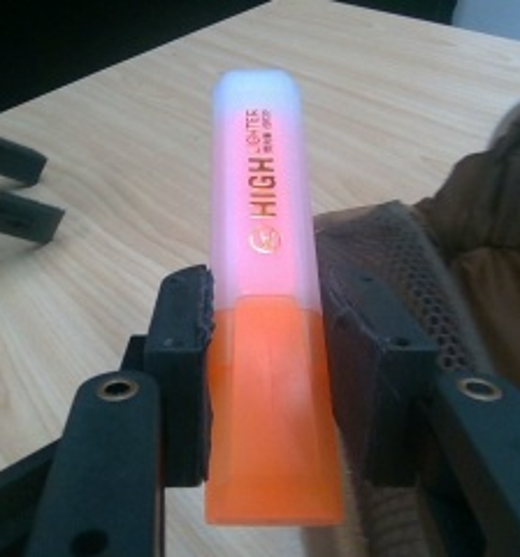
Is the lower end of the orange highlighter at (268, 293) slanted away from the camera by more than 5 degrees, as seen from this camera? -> No.
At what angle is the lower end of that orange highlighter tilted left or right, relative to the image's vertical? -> Right by 3 degrees.
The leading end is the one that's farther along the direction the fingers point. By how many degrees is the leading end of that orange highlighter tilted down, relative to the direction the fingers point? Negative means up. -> -49
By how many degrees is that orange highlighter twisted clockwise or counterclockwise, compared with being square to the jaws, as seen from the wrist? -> Counterclockwise by 2 degrees.
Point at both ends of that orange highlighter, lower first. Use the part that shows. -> (280, 523) and (254, 69)
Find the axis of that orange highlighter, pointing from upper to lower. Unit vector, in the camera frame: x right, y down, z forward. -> (0.05, 0.92, -0.39)
